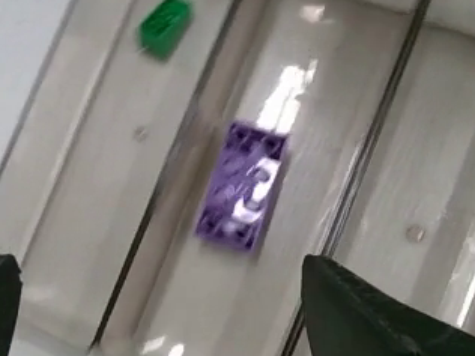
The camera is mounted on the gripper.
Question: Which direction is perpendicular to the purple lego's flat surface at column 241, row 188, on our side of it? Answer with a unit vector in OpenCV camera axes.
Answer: [-0.07, -0.19, -0.98]

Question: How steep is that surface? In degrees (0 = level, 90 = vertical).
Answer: 2 degrees

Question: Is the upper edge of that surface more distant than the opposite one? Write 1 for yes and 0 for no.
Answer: 1

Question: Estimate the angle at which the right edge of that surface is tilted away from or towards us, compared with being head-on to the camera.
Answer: towards by 4 degrees

